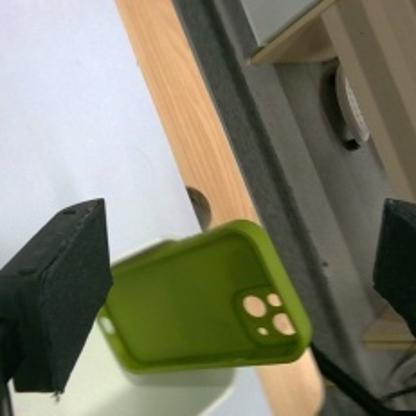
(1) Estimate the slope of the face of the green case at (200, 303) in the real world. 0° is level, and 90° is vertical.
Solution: 79°
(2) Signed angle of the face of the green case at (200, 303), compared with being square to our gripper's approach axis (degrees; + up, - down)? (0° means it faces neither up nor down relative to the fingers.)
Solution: -7
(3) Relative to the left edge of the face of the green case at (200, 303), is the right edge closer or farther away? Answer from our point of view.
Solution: closer
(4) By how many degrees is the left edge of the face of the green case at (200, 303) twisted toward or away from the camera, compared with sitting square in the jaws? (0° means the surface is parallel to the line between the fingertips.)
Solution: 31° away from the camera
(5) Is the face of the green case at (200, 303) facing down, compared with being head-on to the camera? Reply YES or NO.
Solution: YES
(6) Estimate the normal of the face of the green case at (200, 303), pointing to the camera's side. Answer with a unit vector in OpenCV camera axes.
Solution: [-0.51, 0.36, -0.78]
